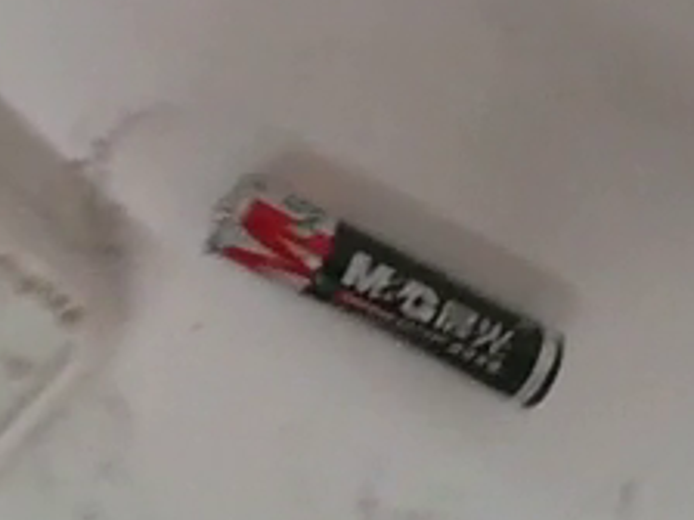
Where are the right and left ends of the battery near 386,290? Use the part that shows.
555,380 and 222,201

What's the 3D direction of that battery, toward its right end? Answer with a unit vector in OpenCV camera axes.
[0.87, 0.46, 0.18]

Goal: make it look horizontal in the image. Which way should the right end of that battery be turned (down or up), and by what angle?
turn it up by 28 degrees

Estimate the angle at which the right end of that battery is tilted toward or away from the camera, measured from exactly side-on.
away by 13 degrees

